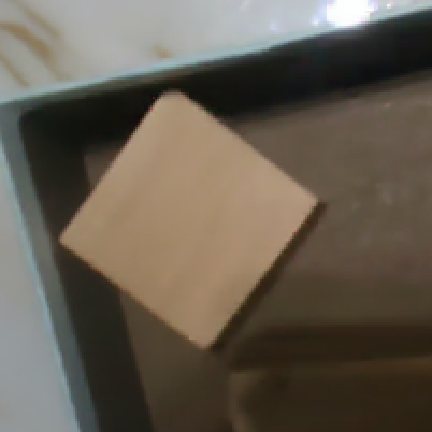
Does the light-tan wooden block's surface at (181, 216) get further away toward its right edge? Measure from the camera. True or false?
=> false
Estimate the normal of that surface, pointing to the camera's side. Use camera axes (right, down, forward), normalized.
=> [-0.17, 0.00, -0.99]
